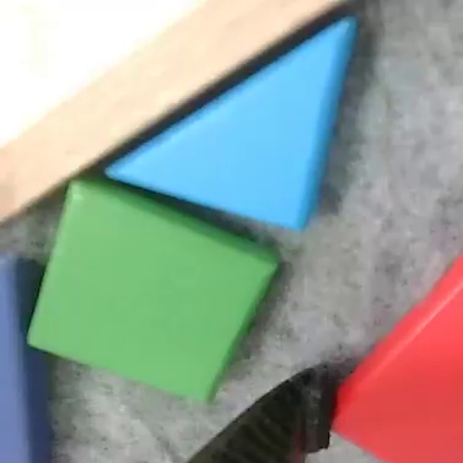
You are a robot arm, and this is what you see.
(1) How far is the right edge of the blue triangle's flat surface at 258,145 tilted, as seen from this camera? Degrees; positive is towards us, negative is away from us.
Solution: 16
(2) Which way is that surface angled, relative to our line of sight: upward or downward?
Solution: Down
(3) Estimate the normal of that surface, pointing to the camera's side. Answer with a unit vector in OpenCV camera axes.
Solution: (-0.31, 0.33, -0.89)
